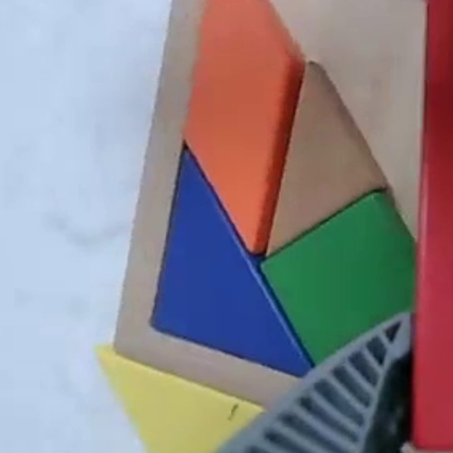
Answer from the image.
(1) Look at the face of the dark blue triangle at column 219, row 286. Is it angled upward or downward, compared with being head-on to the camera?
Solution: Down.
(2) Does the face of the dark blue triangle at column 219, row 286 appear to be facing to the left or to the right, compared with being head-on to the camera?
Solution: Left.
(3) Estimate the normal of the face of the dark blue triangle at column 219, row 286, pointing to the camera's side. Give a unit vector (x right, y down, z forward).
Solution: x=-0.54, y=0.09, z=-0.84
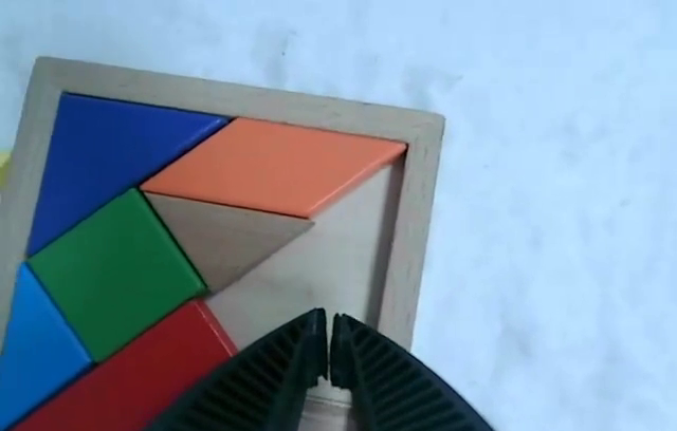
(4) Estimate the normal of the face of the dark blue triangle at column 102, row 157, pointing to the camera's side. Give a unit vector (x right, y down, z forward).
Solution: x=0.03, y=-0.21, z=-0.98
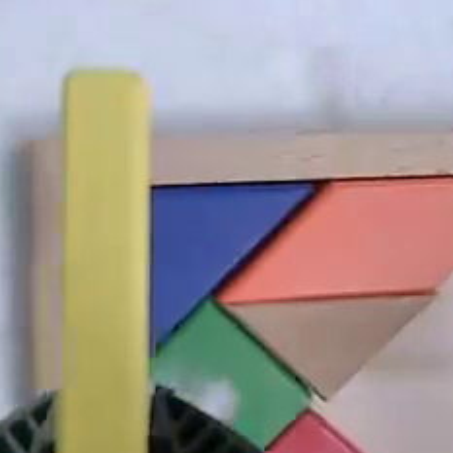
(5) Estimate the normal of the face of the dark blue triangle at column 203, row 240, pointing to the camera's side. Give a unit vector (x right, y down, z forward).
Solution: x=0.27, y=0.12, z=-0.96
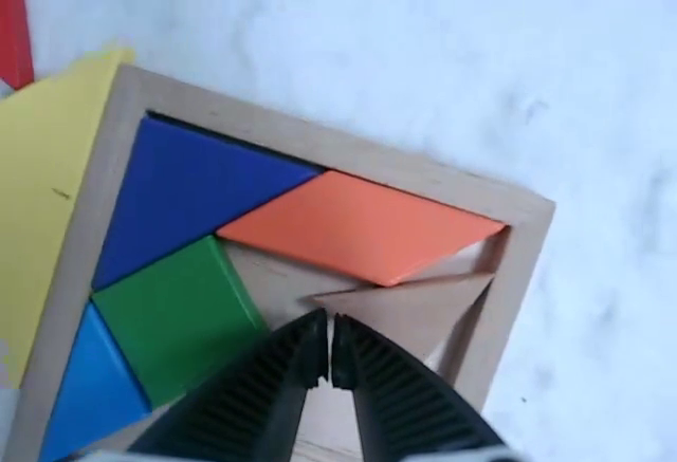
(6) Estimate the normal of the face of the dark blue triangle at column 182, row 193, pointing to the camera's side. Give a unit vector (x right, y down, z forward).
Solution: x=-0.02, y=0.01, z=-1.00
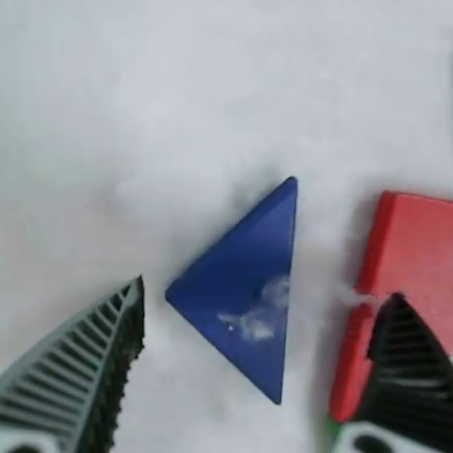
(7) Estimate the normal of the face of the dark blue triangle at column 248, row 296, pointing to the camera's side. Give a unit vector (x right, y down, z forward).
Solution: x=0.13, y=0.19, z=-0.97
